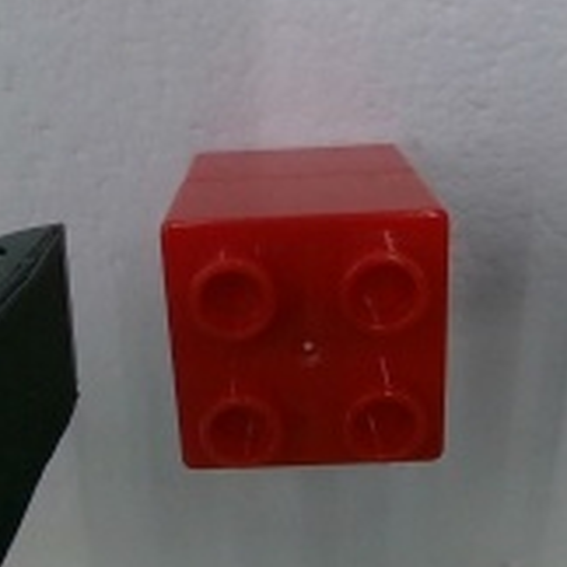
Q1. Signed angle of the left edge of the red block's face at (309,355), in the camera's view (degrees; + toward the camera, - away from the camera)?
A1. 3

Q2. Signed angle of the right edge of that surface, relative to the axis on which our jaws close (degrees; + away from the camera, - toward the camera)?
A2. -1

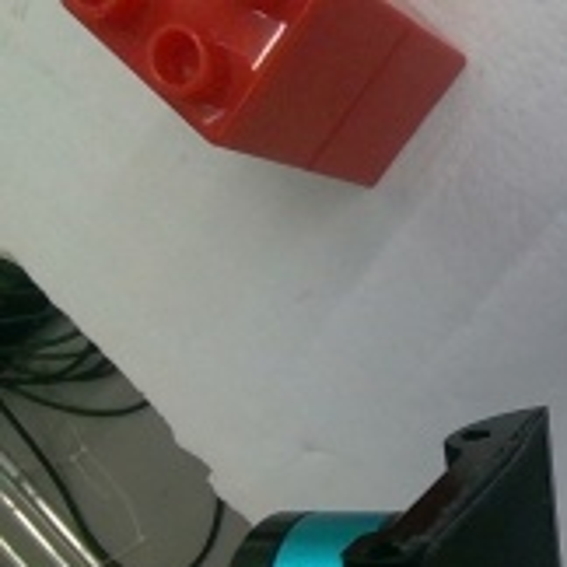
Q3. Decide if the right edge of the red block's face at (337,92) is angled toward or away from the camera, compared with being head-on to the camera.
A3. Away.

